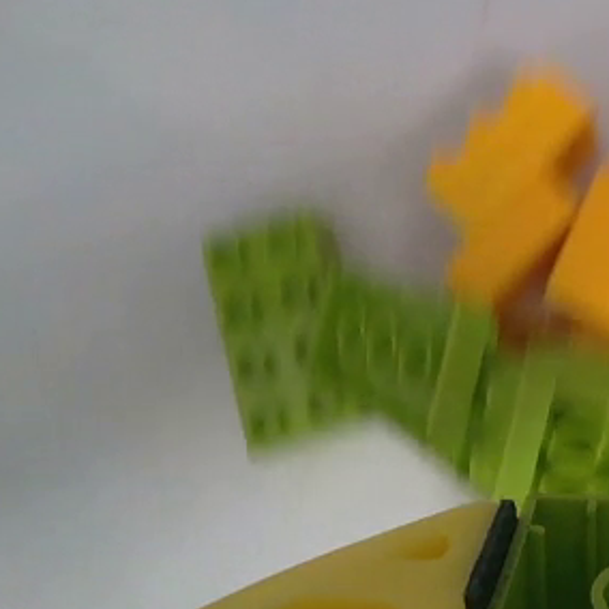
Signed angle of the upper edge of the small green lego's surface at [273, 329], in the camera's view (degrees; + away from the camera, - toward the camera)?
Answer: 4
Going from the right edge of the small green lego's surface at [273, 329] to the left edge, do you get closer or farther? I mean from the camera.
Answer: Farther.
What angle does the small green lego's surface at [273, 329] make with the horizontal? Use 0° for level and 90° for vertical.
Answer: 3°.
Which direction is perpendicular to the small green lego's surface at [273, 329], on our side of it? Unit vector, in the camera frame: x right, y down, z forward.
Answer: x=-0.33, y=-0.09, z=-0.94
